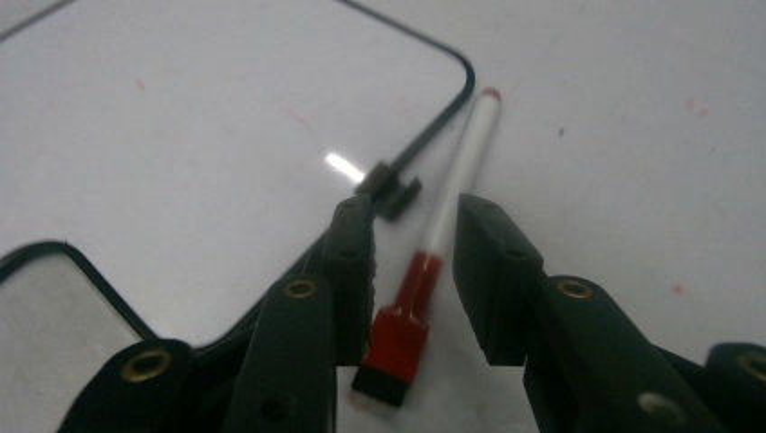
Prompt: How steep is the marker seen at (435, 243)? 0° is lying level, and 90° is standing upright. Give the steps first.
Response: Ends: upper (493, 88); lower (375, 399)
Axis, lower to upper (right, down, forward): [0.38, -0.81, 0.45]
Up: [-0.03, -0.46, -0.89]
Result: 2°

